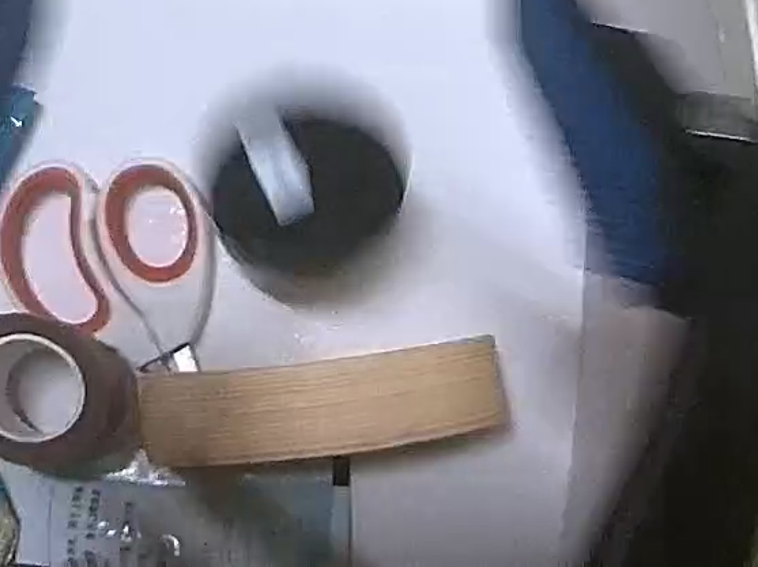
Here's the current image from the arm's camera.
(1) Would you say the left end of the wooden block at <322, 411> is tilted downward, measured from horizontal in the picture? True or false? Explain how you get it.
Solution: Ends: left <140, 427>; right <500, 375>
Result: True
